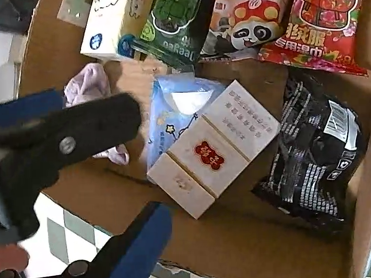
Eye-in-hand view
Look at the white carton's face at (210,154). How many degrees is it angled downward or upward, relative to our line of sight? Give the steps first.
Normal (right, down, forward): x=-0.15, y=0.02, z=-0.99
Result: down by 4 degrees
